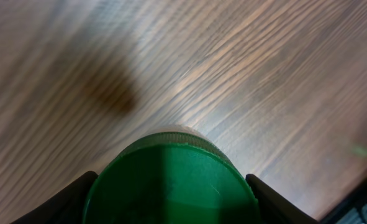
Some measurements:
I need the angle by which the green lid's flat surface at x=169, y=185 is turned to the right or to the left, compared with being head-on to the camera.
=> 0°.
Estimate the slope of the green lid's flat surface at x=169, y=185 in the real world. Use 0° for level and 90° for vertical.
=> 22°.
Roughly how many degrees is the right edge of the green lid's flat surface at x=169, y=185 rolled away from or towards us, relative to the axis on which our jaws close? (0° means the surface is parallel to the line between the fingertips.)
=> 0°.
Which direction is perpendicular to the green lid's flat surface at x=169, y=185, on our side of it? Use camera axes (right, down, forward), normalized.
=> [0.07, 0.04, -1.00]
